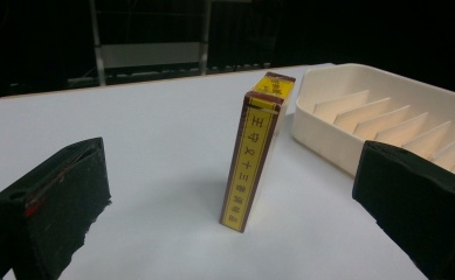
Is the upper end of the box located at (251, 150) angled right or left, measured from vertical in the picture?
Right.
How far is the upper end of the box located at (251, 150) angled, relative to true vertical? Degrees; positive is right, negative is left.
3
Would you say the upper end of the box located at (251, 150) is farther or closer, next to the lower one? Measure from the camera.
Closer.
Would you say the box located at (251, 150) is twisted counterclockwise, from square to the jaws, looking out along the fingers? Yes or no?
No.
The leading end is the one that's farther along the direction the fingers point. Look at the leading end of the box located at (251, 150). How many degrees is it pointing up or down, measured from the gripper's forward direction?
Down by 75°.
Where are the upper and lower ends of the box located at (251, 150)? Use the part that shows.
(274, 72) and (228, 228)
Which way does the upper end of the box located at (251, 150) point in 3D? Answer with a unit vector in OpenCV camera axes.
x=0.19, y=-0.83, z=-0.52
